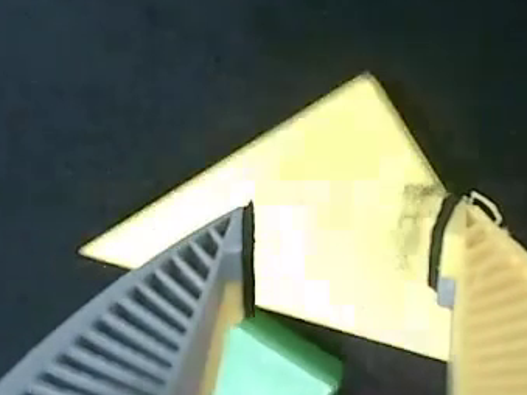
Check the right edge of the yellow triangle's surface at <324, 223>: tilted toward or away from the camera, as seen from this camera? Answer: Toward the camera
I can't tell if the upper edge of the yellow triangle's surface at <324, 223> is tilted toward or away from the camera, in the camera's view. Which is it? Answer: Toward the camera
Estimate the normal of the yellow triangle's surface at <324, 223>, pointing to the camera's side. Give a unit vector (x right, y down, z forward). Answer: (-0.25, 0.22, -0.94)
